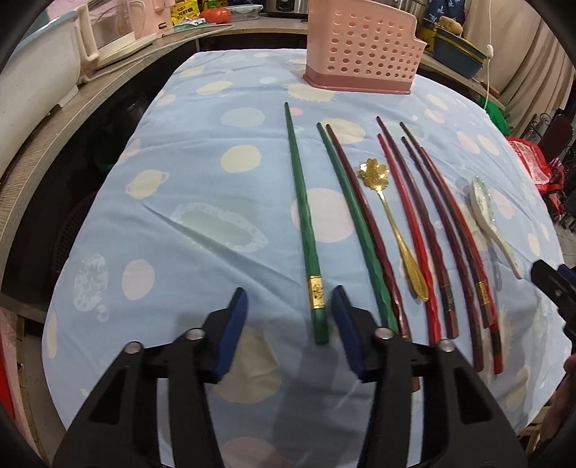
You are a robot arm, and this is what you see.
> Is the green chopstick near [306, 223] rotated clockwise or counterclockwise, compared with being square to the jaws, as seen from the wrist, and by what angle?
7° counterclockwise.
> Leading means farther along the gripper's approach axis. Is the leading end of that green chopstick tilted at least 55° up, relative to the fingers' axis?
No.
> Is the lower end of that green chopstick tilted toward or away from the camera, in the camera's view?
Toward the camera.
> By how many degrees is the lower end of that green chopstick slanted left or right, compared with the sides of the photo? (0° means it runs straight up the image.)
9° right.
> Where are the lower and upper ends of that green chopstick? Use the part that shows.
[322, 344] and [285, 102]
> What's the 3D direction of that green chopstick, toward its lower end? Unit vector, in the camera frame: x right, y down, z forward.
(0.09, 0.87, -0.48)
